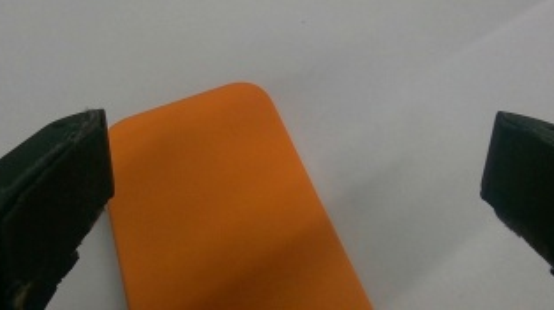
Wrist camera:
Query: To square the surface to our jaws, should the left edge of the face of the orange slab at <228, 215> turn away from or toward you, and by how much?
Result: turn it 1 deg away from me
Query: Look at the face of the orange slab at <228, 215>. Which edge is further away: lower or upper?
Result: the upper edge
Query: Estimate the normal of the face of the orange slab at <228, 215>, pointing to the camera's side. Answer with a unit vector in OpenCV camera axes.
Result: (0.05, -0.36, -0.93)
